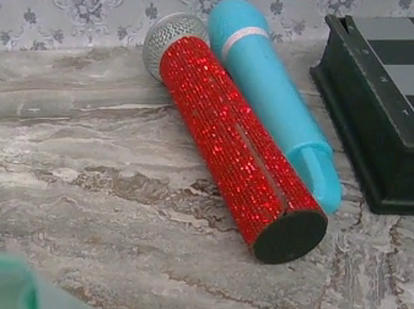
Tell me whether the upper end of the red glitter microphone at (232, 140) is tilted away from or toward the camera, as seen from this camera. Away.
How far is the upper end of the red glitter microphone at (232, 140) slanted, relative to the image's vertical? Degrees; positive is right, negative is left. -31
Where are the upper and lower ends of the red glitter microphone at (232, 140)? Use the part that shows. (160, 20) and (301, 256)
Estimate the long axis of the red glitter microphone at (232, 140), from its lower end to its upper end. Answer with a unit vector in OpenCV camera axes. (-0.31, -0.58, 0.75)
